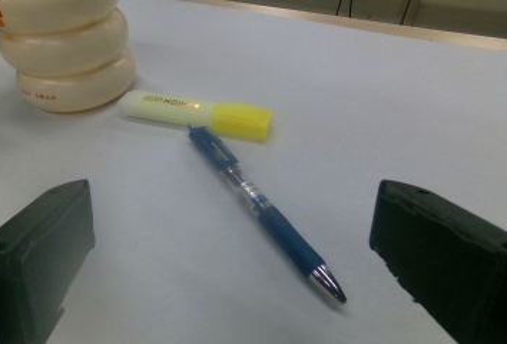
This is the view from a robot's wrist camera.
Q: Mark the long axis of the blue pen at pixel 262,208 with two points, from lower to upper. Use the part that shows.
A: 342,304 and 192,124
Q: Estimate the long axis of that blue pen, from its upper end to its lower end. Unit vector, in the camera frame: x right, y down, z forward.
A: (0.54, 0.61, -0.58)
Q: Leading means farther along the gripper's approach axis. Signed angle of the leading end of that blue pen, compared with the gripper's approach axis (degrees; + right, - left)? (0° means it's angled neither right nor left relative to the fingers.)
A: -29
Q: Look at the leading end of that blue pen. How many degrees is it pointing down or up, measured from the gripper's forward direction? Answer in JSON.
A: {"direction": "up", "degrees": 25}
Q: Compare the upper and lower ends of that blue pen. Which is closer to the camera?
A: The lower end.
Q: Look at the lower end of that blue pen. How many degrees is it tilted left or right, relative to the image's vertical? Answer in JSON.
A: {"direction": "right", "degrees": 40}
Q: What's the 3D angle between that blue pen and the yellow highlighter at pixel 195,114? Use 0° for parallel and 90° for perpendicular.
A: 43°.
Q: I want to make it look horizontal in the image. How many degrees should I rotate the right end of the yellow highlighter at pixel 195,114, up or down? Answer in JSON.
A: {"turn": "up", "degrees": 9}
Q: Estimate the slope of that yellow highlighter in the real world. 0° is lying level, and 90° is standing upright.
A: 0°.
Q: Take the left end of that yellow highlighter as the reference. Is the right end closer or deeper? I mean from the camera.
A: Closer.
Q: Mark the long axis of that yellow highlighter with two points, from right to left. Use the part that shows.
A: 270,126 and 119,101
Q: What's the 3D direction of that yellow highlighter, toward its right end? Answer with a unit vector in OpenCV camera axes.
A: (0.97, 0.21, -0.13)
